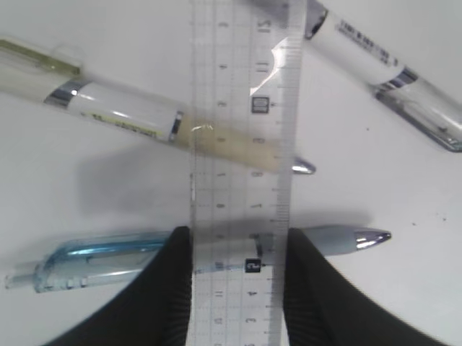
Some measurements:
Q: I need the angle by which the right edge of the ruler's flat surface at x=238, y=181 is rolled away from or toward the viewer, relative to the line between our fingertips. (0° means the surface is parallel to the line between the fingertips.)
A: toward the viewer by 2°
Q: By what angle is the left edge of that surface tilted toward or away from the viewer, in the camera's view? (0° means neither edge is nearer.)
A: away from the viewer by 1°
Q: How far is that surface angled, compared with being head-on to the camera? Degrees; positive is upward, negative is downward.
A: -17
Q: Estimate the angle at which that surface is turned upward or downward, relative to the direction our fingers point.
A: upward by 7°
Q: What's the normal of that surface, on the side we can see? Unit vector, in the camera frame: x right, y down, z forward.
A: [-0.04, 0.27, -0.96]
